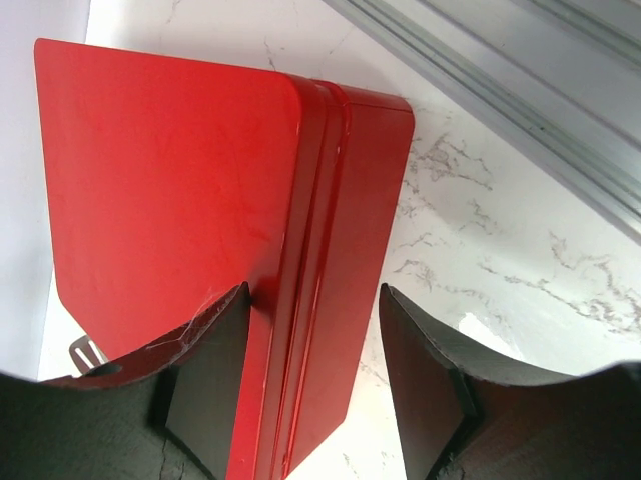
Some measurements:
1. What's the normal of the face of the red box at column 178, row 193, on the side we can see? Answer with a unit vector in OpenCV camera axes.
x=-0.64, y=0.19, z=-0.75
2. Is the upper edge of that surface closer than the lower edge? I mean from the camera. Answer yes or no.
Yes
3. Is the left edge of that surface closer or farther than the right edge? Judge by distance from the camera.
Farther
